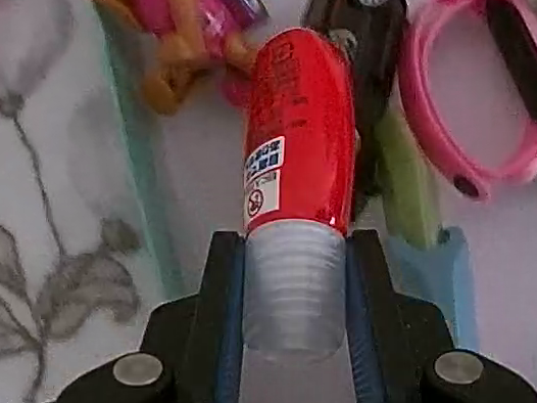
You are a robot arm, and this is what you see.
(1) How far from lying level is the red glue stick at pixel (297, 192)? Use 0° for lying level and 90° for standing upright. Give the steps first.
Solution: Ends: upper (304, 28); lower (288, 355)
Axis, lower to upper (right, down, forward): x=0.07, y=-0.91, z=0.41
Up: x=-0.05, y=-0.14, z=-0.99
Result: 16 degrees
